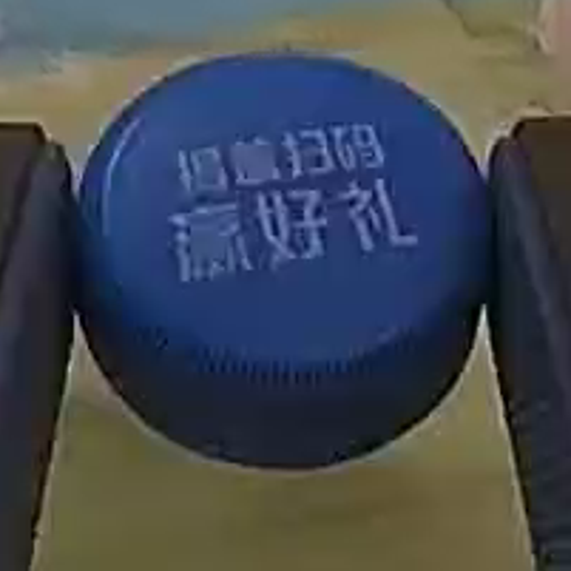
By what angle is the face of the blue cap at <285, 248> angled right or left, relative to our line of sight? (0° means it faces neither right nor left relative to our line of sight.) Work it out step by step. Normal (right, down, forward): (0.06, -0.39, -0.92)
Result: right by 4°
